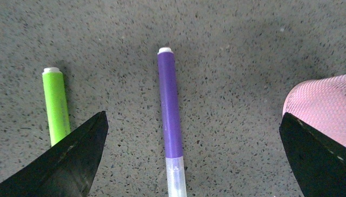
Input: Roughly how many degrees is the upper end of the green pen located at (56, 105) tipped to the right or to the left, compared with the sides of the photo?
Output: Left by 8°.
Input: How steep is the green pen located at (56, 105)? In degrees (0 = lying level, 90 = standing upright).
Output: 0°.
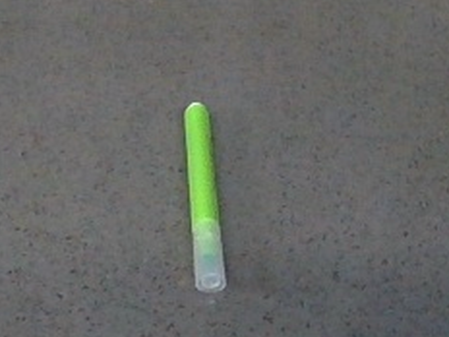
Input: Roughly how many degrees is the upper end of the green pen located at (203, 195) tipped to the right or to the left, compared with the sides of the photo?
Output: Left by 5°.
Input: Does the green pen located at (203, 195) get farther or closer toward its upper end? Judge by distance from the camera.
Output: Farther.
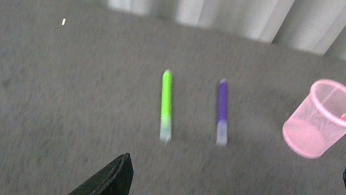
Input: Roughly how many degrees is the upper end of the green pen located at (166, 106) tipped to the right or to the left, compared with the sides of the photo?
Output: Right by 2°.
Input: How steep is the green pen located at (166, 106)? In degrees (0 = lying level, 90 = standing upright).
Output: 2°.
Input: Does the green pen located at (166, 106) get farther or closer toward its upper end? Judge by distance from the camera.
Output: Farther.
